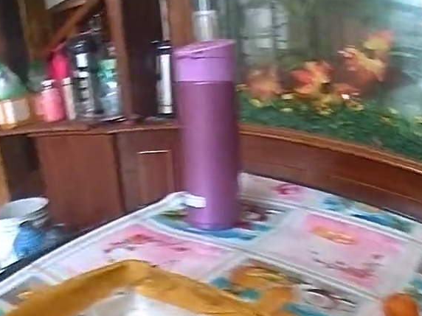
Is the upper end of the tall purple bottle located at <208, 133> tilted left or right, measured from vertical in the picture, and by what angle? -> 6° left.
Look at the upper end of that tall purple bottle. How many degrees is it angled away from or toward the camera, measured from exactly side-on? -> 9° toward the camera.
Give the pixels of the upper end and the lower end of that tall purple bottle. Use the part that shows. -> <197, 40> and <216, 228>
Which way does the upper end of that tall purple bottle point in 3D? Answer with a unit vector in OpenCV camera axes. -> [-0.06, -0.98, -0.20]
